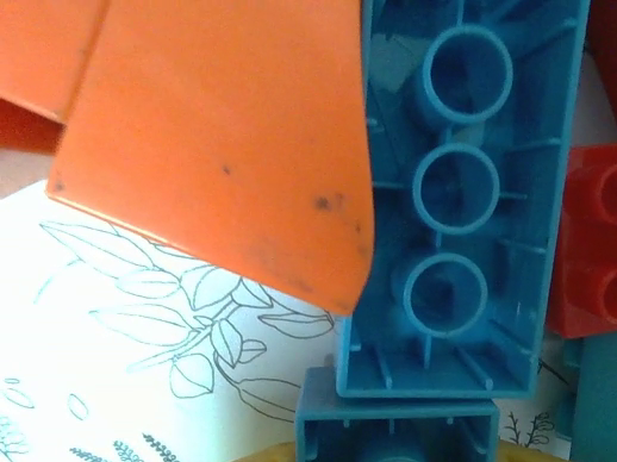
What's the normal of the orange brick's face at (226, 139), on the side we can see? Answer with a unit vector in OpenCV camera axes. (-0.01, 0.08, -1.00)
